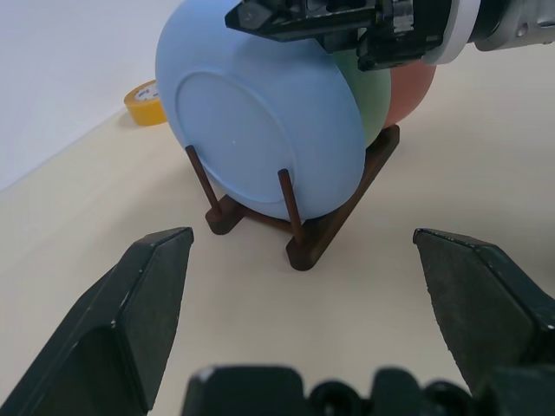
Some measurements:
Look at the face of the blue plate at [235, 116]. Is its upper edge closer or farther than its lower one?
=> closer
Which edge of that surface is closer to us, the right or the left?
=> right
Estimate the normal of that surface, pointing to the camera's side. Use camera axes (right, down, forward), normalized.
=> [-0.58, 0.62, -0.53]
